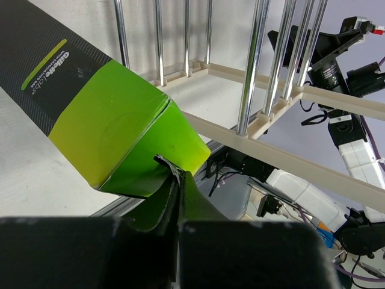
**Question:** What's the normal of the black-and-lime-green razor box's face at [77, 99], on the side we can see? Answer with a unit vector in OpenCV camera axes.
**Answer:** (-0.19, -0.26, -0.95)

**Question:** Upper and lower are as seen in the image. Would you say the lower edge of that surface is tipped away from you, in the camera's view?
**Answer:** No

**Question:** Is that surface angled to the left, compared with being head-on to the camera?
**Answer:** Yes

